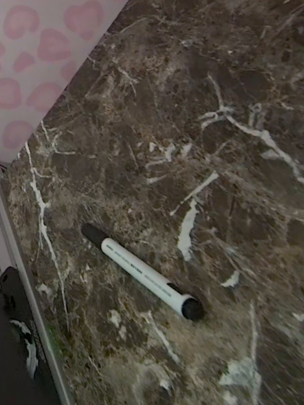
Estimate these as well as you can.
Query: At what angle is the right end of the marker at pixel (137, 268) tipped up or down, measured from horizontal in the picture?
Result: Down by 39 deg.
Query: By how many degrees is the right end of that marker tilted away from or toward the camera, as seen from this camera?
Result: Toward by 46 deg.
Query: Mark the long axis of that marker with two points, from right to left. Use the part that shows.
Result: (201, 319) and (82, 224)
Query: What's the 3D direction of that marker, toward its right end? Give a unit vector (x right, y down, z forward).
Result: [0.61, 0.30, -0.73]
